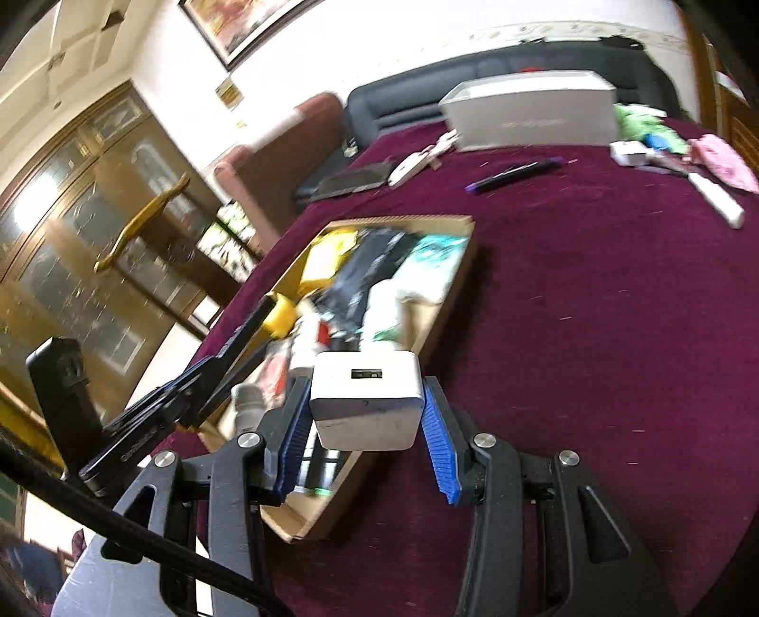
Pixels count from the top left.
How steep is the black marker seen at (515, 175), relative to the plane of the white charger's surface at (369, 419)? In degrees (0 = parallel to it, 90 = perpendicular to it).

3°

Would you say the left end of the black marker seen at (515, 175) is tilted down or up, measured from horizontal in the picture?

Down

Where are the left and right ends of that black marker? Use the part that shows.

(466, 192) and (563, 160)

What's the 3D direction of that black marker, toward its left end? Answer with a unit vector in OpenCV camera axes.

x=-0.91, y=0.35, z=0.24

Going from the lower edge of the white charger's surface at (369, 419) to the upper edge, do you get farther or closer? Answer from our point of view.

Closer

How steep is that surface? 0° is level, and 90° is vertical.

76°

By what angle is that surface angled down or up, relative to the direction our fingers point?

18° down

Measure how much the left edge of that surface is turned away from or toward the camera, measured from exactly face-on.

2° toward the camera

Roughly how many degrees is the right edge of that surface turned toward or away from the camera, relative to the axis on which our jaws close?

0°

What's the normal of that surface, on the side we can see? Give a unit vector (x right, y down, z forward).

x=0.05, y=0.53, z=-0.84

